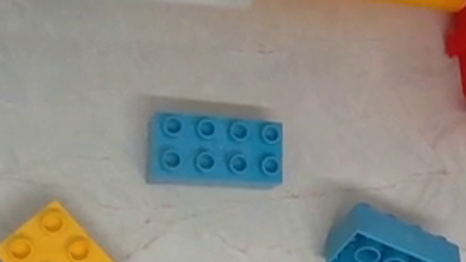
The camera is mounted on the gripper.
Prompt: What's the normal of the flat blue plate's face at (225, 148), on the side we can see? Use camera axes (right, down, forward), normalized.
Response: [0.27, -0.23, -0.93]

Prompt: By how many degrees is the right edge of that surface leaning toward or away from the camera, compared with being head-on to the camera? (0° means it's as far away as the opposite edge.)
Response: Away from the camera by 15 degrees

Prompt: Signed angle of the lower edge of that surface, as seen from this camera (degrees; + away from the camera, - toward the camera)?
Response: -12

